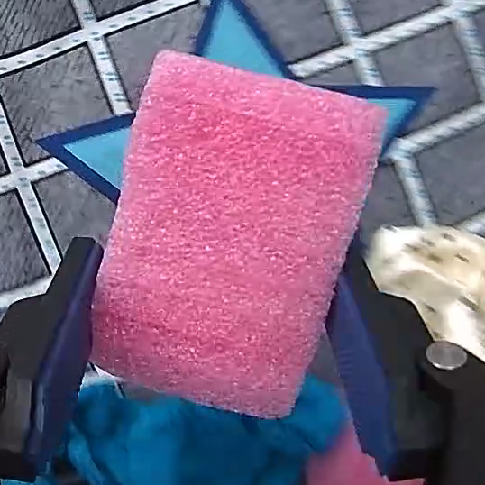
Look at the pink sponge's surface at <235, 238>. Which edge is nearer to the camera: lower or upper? the upper edge
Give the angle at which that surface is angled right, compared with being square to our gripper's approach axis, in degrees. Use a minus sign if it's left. -6
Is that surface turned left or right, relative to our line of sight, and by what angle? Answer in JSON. {"direction": "left", "degrees": 2}
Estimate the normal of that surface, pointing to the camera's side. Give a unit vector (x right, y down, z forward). (-0.02, 0.22, -0.98)
